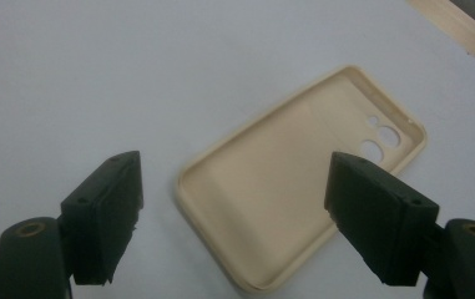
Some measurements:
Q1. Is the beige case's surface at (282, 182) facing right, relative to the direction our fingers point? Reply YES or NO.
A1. YES

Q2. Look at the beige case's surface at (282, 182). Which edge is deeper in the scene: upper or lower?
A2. The upper edge.

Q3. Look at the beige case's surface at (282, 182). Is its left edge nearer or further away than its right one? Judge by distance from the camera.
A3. Nearer.

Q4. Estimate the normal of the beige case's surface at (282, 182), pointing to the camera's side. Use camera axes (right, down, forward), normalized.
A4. x=0.21, y=-0.43, z=-0.88

